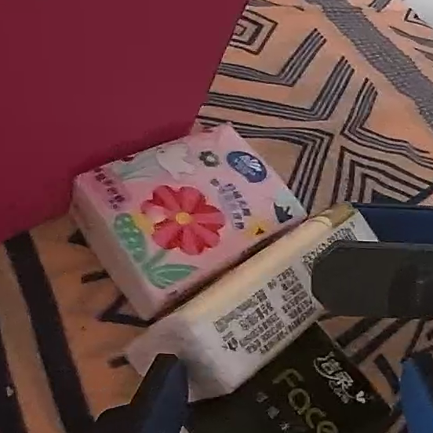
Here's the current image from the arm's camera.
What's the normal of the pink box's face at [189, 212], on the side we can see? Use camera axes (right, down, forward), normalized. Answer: x=0.32, y=-0.54, z=-0.78
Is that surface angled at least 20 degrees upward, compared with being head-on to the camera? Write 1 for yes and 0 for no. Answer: 1
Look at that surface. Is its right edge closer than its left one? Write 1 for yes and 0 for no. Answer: 0
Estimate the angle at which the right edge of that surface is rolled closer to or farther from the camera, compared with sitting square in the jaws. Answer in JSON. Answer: {"direction": "farther", "degrees": 26}
